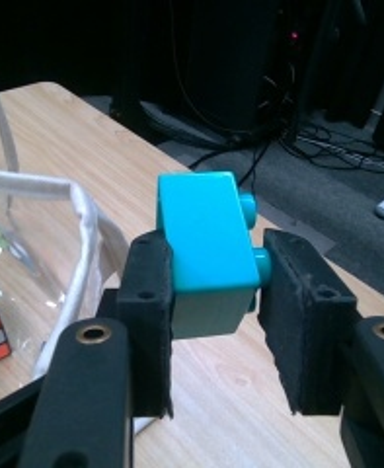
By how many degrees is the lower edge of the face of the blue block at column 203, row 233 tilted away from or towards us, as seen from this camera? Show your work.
Normal (right, down, forward): [0.01, -0.43, -0.90]
Result: 25° towards us
